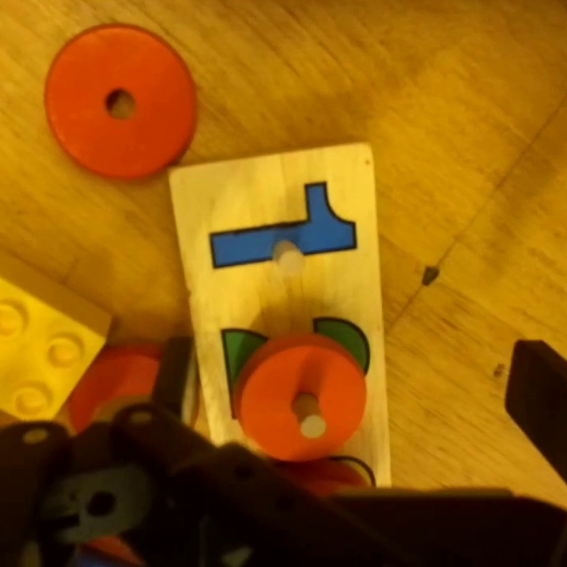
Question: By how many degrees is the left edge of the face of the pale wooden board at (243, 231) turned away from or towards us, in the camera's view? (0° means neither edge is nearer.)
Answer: 7 degrees towards

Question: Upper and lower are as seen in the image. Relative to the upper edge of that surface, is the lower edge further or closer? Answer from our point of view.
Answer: further

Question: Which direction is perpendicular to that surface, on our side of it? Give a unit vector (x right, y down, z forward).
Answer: [0.19, 0.29, -0.94]

